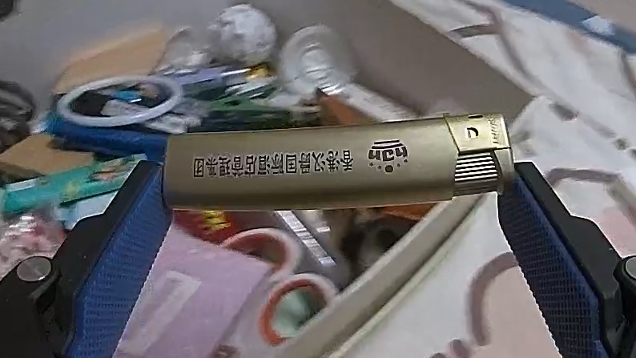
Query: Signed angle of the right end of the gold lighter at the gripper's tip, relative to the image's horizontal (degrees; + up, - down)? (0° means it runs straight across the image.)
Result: 4
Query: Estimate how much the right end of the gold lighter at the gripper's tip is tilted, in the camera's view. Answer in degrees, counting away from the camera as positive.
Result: -3
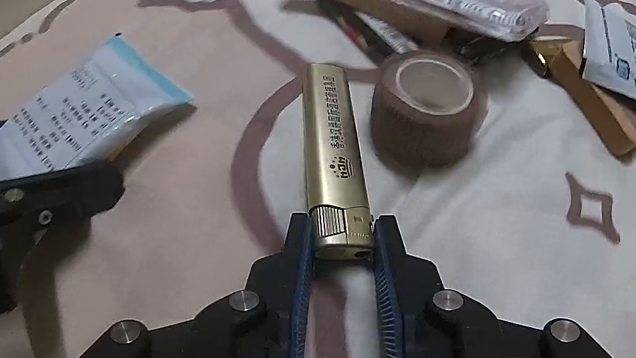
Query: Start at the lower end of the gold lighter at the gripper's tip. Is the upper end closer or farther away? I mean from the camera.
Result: Farther away
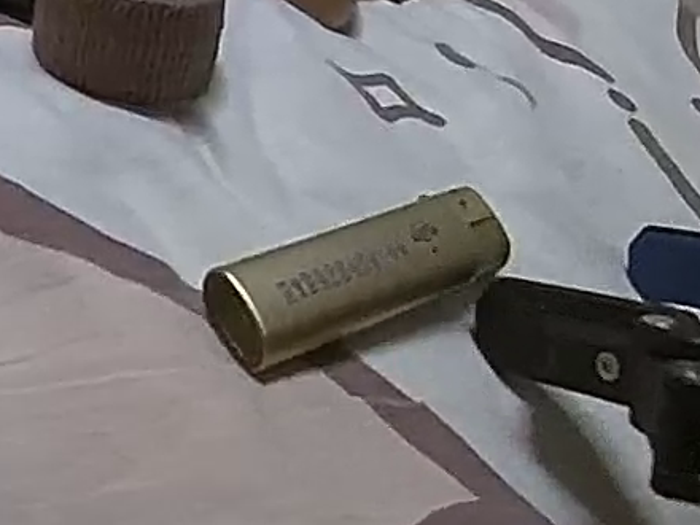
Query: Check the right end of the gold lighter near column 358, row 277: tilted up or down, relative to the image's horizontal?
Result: Up
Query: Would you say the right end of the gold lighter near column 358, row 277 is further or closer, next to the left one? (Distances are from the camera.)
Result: Further
